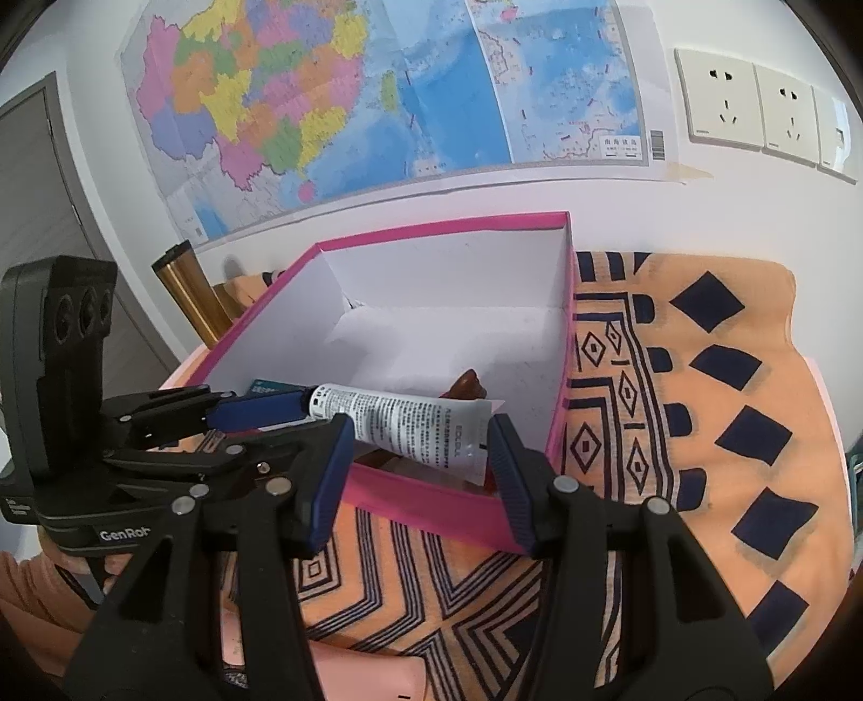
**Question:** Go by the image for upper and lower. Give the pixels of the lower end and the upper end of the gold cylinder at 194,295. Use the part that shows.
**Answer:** 221,340 and 168,249

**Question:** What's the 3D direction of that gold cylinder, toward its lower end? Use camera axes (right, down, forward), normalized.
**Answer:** x=0.20, y=0.73, z=0.66

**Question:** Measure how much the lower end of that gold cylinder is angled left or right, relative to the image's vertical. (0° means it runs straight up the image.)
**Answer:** 30° right

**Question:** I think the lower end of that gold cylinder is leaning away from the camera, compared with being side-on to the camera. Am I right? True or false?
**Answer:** true

